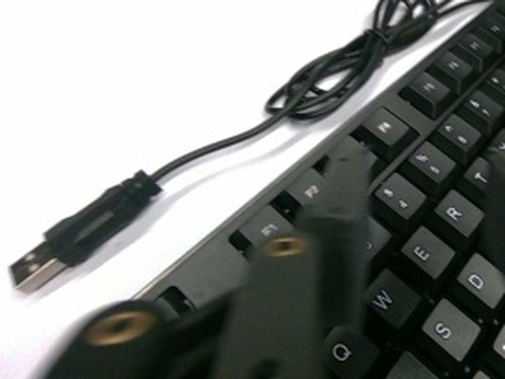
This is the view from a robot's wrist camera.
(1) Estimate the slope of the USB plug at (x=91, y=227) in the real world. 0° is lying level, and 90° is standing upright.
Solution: 5°
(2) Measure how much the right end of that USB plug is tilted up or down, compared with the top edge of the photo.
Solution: up by 38°
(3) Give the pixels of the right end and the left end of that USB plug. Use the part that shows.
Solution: (x=152, y=179) and (x=15, y=286)
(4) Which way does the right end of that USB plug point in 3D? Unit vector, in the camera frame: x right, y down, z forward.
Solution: x=0.71, y=-0.68, z=0.17
